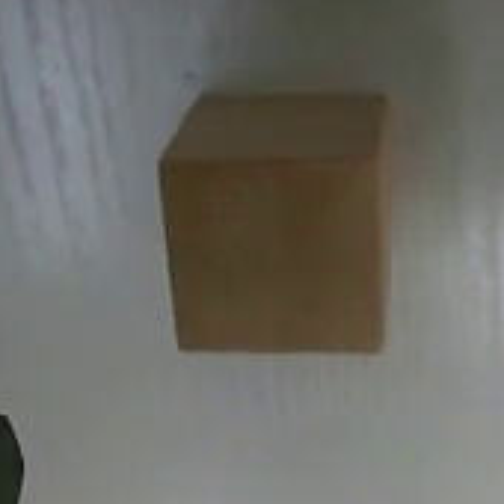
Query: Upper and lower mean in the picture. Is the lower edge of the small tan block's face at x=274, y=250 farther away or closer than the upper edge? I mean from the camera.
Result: farther away
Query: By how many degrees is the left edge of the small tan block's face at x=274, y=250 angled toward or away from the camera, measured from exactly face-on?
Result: away from the camera by 5 degrees
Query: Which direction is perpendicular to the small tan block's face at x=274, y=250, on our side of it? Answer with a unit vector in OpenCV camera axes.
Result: (-0.10, 0.42, -0.90)
